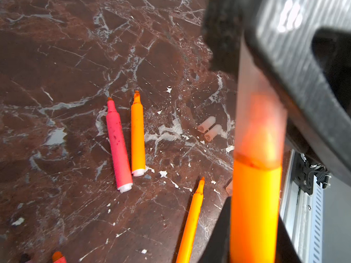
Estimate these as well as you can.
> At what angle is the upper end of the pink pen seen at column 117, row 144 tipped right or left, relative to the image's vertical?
10 degrees left
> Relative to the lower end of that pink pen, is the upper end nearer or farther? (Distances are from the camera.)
farther
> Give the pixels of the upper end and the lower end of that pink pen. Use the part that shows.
column 109, row 97 and column 125, row 191
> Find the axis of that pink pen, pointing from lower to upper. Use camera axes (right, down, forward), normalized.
x=-0.27, y=-0.91, z=0.32
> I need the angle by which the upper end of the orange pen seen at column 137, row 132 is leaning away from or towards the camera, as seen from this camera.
25 degrees away from the camera
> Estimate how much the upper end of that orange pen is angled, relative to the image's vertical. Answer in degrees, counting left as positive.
2
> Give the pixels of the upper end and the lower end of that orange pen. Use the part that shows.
column 136, row 90 and column 139, row 176
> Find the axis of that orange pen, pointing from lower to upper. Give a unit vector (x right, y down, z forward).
x=-0.14, y=-0.91, z=0.38
